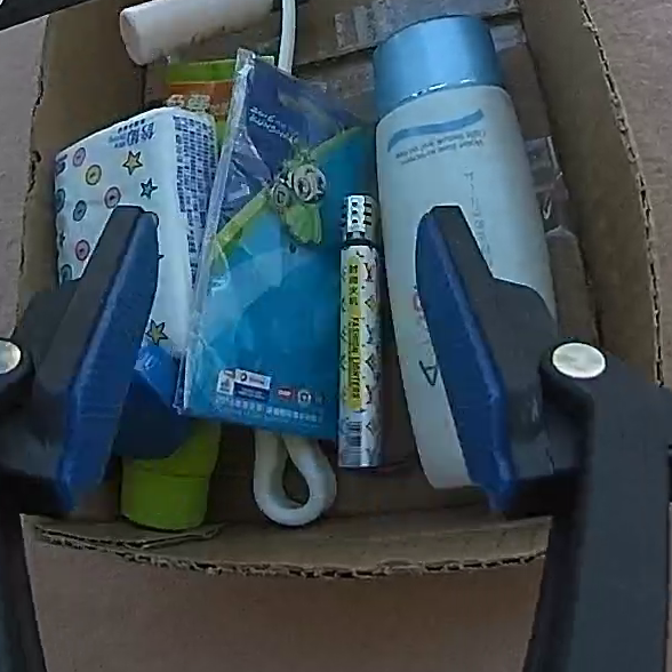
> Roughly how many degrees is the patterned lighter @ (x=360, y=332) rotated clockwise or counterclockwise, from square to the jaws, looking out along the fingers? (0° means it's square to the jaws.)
clockwise by 2°
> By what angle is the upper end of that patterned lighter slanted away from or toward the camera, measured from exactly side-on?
away by 5°
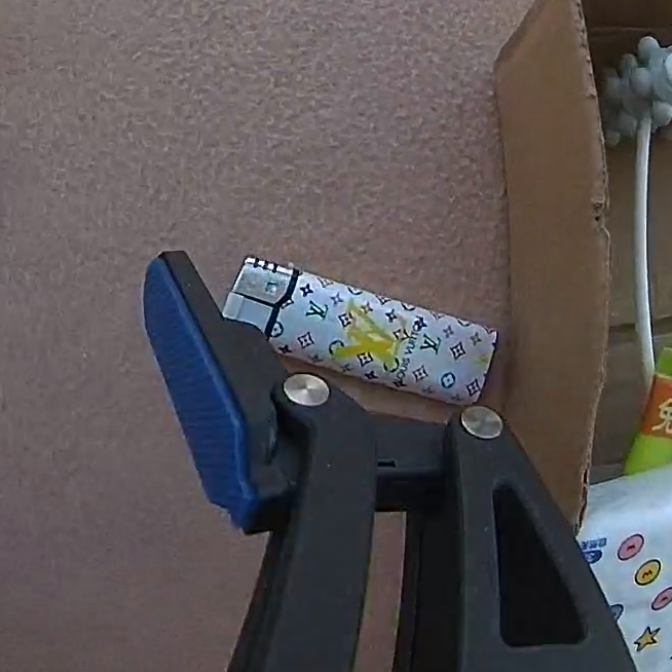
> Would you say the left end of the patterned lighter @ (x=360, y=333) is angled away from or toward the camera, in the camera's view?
toward
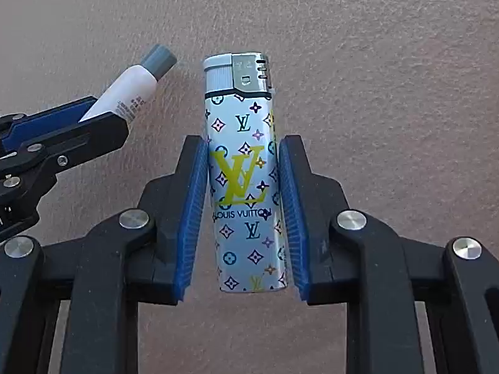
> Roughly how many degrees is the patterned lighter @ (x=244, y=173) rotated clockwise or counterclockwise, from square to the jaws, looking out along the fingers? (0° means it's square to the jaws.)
counterclockwise by 5°
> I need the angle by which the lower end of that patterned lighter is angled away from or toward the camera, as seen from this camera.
toward by 3°
